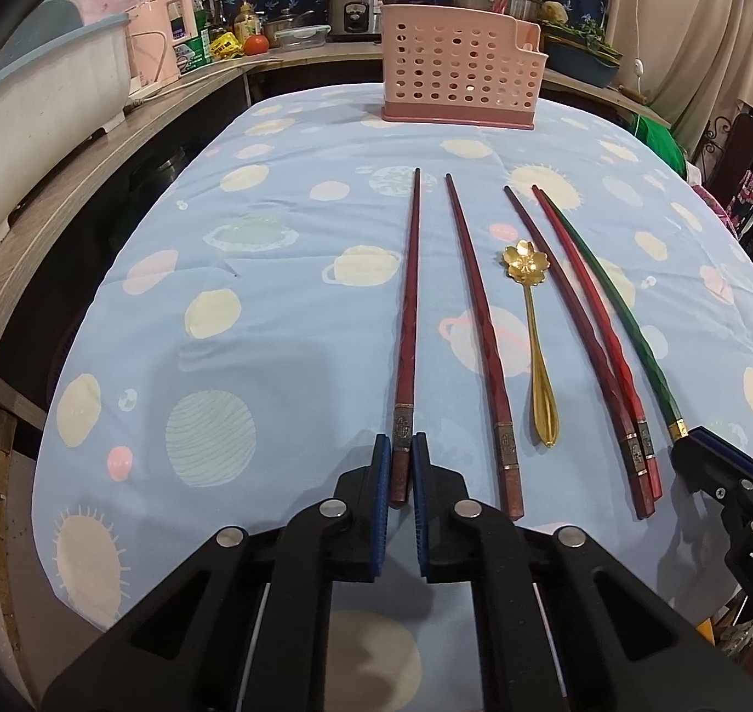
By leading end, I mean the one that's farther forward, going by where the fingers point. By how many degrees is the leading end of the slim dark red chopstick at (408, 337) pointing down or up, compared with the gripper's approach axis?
up by 43 degrees
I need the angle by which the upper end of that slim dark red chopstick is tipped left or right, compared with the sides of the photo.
right by 3 degrees
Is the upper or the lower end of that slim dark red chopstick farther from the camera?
upper
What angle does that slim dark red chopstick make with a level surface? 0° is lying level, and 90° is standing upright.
0 degrees
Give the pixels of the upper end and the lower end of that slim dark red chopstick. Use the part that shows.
(417, 168) and (397, 507)
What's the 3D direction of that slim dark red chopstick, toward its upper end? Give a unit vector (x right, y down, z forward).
x=0.10, y=-0.85, z=0.51
